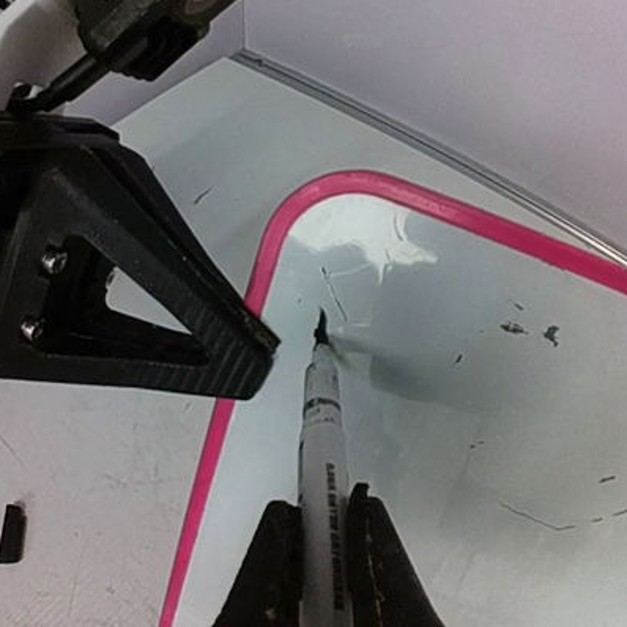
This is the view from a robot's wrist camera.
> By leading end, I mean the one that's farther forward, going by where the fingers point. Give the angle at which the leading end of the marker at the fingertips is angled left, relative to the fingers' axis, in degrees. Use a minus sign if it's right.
1
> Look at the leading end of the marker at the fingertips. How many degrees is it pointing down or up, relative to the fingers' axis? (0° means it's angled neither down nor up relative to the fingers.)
0 degrees
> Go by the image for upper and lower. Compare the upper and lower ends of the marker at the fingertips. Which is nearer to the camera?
Lower
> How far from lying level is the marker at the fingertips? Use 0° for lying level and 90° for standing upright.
24 degrees
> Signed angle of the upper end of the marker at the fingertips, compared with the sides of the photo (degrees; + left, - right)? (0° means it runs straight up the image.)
1
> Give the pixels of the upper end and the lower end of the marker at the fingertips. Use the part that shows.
(319, 311) and (326, 626)
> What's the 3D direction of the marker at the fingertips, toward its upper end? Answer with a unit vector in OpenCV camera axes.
[0.00, -0.55, 0.84]
